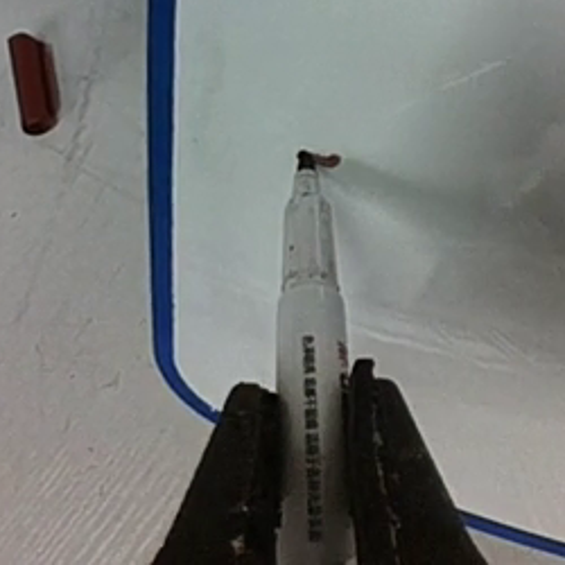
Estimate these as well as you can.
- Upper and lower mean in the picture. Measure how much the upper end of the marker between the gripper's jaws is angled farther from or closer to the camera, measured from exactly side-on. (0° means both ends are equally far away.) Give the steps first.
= Ends: upper (307,152); lower (317,564)
Axis, lower to upper (right, down, forward): (0.01, -0.69, 0.72)
Result: farther by 44°
